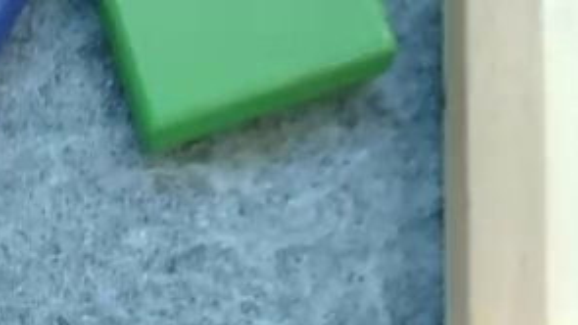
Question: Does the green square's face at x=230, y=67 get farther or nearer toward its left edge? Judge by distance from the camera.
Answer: Nearer.

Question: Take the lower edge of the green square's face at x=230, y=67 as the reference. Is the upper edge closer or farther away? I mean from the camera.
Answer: Farther away.

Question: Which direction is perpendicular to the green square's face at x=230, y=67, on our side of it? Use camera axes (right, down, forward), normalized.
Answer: (0.19, -0.34, -0.92)

